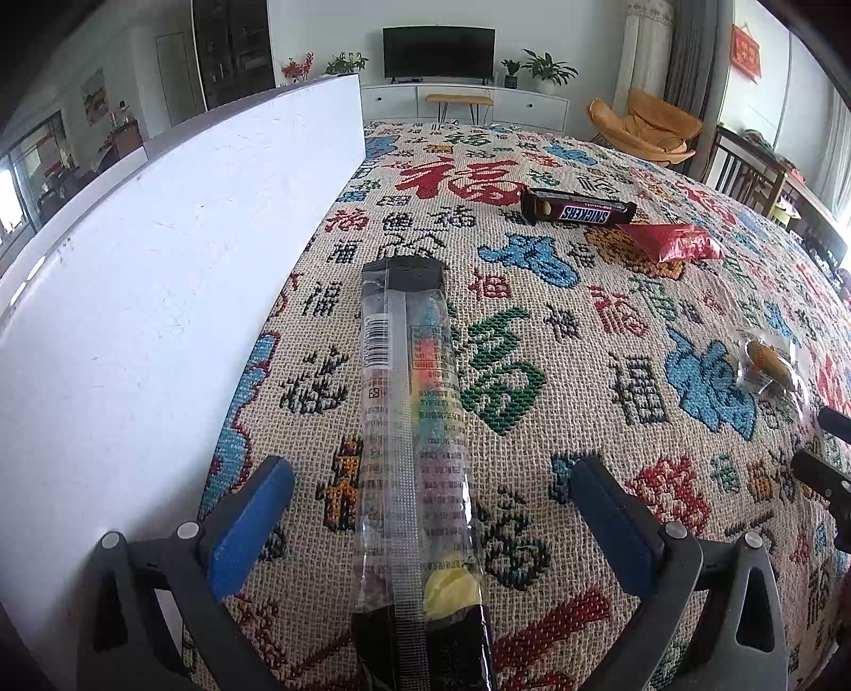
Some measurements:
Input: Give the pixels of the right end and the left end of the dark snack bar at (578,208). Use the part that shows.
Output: (636,217) and (520,203)
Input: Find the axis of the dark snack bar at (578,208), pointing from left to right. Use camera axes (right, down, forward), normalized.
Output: x=1.00, y=-0.07, z=0.06
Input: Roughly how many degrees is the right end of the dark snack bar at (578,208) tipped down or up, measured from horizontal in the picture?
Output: Down by 7 deg.
